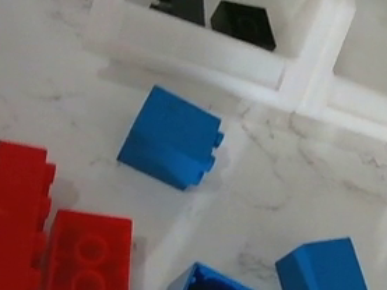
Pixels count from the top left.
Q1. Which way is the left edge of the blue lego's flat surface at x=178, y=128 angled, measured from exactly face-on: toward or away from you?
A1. toward

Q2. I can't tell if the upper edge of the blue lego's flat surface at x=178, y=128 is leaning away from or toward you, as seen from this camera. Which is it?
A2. away

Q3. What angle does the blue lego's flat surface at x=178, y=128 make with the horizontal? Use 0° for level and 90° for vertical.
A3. 1°

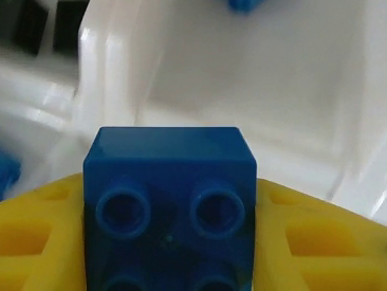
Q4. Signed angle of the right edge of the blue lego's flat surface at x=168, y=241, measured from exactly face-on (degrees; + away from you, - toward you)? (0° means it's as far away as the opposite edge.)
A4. 0

